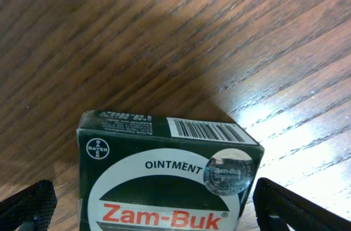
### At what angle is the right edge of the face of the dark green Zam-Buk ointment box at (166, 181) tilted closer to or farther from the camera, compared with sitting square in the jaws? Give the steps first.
Normal (right, down, forward): [0.11, 0.28, -0.95]
Line between the fingertips: [0.99, 0.01, 0.12]
Result: 0 deg

